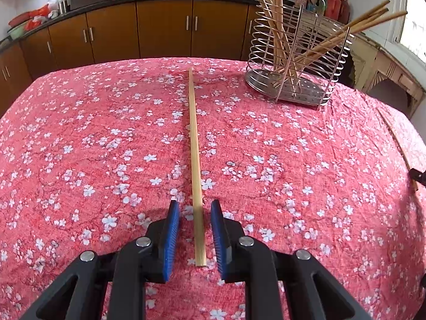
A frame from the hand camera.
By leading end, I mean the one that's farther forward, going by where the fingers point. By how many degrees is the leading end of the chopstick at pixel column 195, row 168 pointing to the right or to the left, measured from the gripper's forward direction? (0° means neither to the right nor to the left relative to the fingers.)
3 deg left.
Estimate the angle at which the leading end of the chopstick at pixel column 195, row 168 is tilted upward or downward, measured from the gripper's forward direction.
36 deg up.
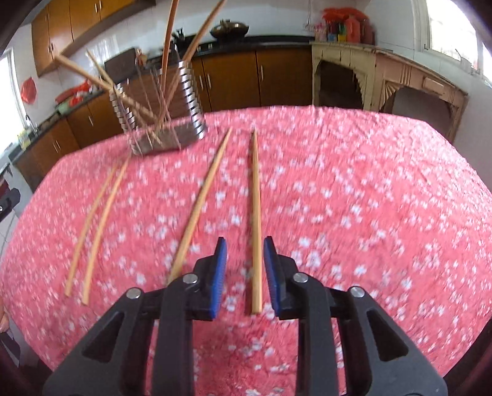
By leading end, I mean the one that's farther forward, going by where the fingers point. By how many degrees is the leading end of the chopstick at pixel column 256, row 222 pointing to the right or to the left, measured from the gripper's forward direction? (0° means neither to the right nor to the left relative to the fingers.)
2 deg right.
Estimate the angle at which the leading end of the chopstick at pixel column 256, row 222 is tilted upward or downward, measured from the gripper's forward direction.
31 deg up.
